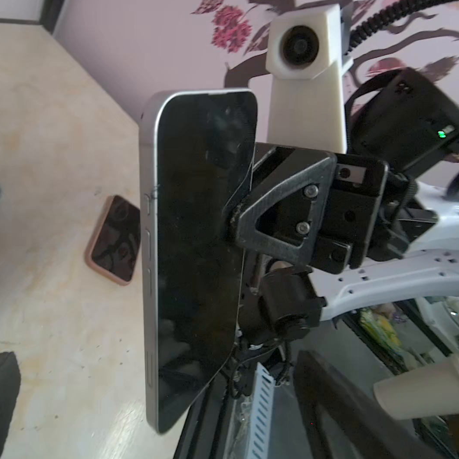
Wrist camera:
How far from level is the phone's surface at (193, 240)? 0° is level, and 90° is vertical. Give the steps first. Normal (right, down, forward): [0.83, 0.30, -0.47]
Up: [0.69, -0.54, -0.48]
Result: 51°
